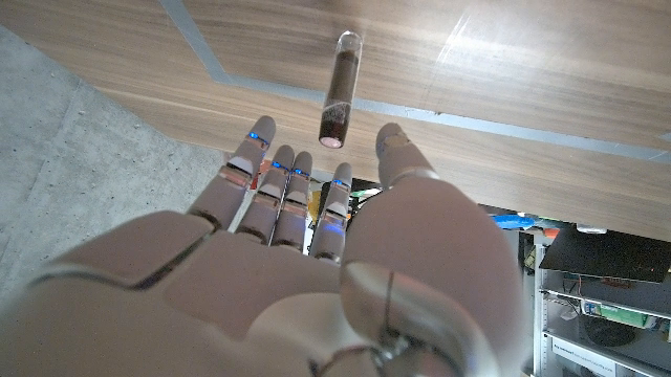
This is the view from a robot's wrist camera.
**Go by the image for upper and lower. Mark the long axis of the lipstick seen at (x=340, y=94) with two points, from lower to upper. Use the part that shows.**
(x=329, y=147) and (x=353, y=32)

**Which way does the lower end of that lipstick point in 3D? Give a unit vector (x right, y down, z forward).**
(-0.20, 0.95, -0.26)

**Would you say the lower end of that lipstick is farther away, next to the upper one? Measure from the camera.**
no

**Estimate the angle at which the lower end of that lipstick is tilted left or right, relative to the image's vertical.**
12° left

